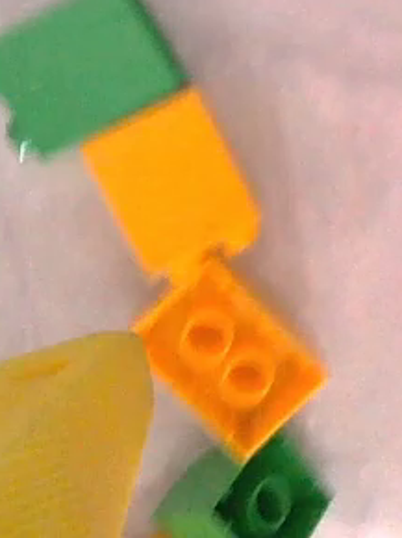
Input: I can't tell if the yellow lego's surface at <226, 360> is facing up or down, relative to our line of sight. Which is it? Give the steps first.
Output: Normal (right, down, forward): x=-0.08, y=0.24, z=-0.97
Result: down
